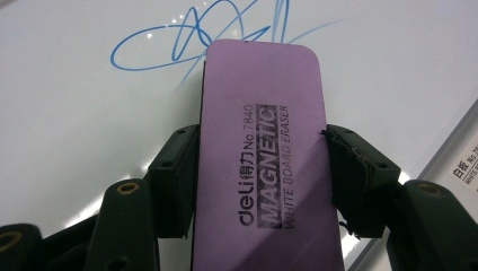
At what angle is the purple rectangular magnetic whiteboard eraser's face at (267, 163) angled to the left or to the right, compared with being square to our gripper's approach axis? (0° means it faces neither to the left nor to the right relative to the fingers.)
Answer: 6 degrees right
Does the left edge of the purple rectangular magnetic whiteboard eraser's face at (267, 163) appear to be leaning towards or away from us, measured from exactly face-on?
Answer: towards
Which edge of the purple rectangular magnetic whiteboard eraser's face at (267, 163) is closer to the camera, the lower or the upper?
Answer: lower
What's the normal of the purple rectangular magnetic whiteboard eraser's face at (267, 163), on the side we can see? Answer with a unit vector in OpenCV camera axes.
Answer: [0.09, -0.34, -0.94]
